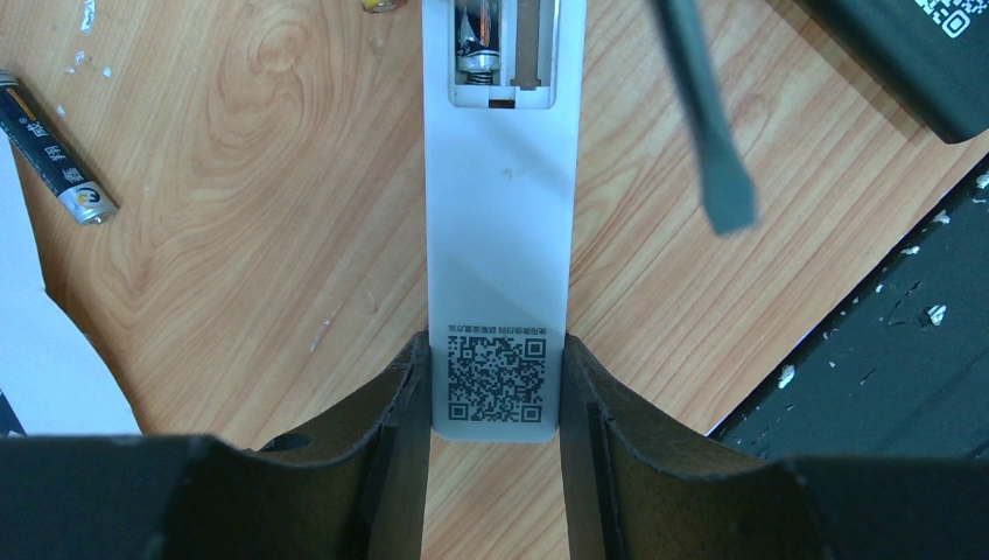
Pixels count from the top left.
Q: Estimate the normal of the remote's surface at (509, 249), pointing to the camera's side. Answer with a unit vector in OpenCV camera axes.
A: (-0.03, 0.26, -0.96)
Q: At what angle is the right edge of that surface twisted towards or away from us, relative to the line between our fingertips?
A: towards by 1 degree
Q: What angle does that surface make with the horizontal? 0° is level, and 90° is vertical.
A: 2 degrees
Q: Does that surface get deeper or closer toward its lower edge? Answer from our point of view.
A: deeper
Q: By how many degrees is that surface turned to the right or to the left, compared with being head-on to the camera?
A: 0 degrees
